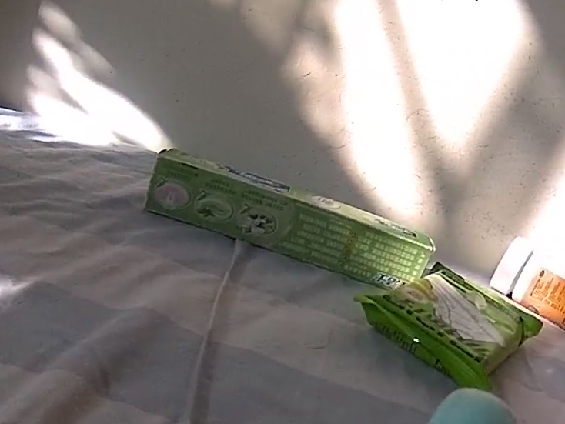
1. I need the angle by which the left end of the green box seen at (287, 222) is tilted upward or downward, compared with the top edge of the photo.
upward by 17°
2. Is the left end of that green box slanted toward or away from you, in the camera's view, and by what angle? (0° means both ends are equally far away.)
toward me by 1°
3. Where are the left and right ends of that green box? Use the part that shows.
(148, 182) and (426, 268)
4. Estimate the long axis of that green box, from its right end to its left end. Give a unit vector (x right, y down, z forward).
x=-0.95, y=-0.31, z=0.00
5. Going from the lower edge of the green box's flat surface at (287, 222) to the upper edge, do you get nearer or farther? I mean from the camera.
nearer
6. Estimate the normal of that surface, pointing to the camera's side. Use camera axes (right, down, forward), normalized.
x=-0.08, y=0.21, z=-0.98
